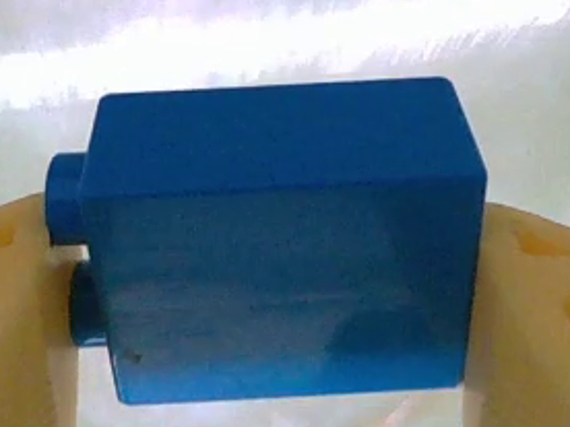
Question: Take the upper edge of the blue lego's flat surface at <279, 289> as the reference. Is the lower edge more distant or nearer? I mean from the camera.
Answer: More distant.

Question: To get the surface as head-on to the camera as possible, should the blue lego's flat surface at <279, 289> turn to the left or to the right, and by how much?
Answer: Turn it 2 degrees to the left.

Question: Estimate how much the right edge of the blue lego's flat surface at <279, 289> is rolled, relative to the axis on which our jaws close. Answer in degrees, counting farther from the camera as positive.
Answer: 2

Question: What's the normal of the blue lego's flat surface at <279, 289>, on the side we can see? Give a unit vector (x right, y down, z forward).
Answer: (0.04, 0.67, -0.74)

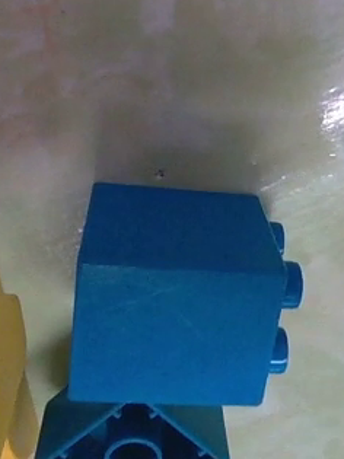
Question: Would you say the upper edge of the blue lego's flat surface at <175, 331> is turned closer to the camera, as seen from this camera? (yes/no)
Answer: Yes.

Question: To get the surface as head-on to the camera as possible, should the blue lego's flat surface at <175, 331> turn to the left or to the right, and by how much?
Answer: Turn it 4 degrees to the left.

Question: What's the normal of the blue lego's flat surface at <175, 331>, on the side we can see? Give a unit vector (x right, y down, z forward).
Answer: (0.04, 0.49, -0.87)

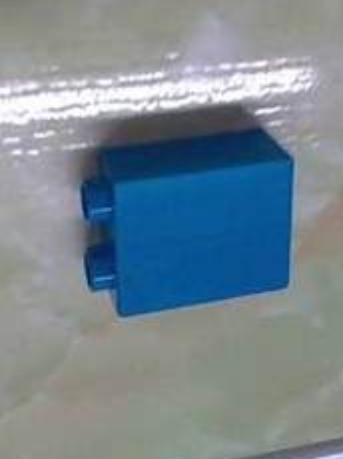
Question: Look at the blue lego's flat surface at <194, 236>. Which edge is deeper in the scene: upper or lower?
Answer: The lower edge.

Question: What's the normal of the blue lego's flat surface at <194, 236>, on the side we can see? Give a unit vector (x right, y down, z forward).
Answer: (0.29, 0.48, -0.83)

